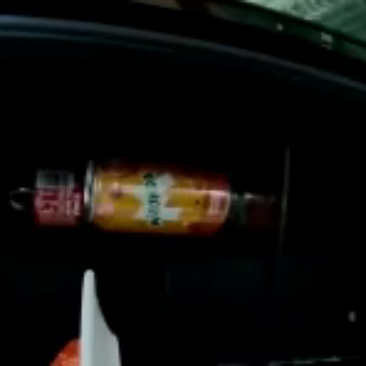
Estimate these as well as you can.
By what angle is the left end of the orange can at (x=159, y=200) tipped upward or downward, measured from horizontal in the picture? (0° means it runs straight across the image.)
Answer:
5° up
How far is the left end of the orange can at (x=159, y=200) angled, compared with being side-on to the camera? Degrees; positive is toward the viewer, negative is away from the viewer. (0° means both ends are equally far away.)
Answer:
16
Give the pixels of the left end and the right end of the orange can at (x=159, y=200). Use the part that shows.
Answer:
(x=88, y=195) and (x=231, y=207)
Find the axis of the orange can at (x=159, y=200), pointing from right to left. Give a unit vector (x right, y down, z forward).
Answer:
(-0.94, -0.10, -0.32)
